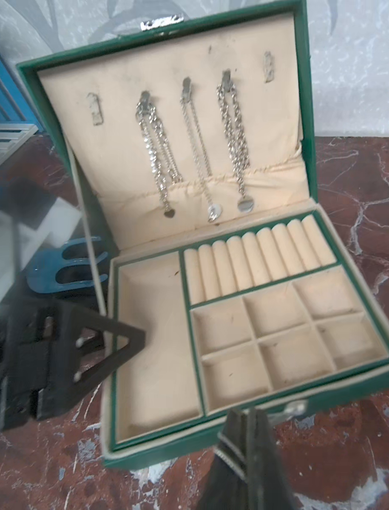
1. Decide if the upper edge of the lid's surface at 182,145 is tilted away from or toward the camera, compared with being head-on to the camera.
toward
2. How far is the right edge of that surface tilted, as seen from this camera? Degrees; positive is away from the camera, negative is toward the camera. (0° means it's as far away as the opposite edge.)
-2
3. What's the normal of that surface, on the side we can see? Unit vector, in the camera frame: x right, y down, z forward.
(0.01, 0.53, -0.85)
